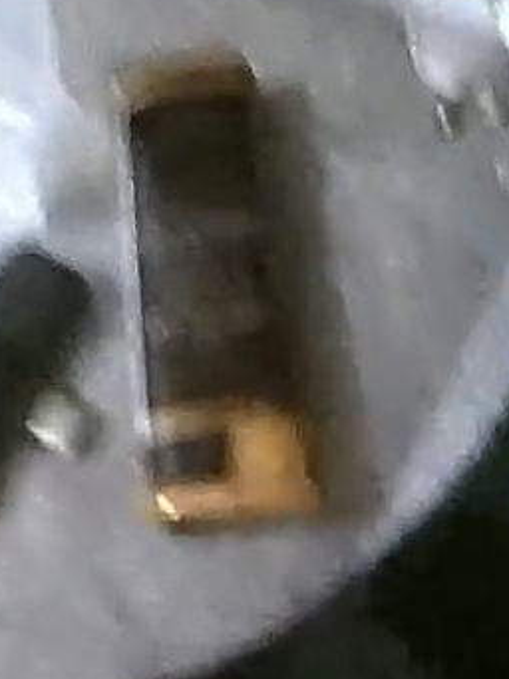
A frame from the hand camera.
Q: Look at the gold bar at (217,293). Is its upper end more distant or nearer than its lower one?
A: more distant
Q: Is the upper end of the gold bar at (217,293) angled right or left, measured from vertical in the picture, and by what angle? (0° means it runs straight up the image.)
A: 8° left
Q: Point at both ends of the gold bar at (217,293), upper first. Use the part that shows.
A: (185,57) and (250,529)
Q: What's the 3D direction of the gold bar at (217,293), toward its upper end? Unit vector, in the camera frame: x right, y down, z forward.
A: x=-0.13, y=-0.88, z=0.46
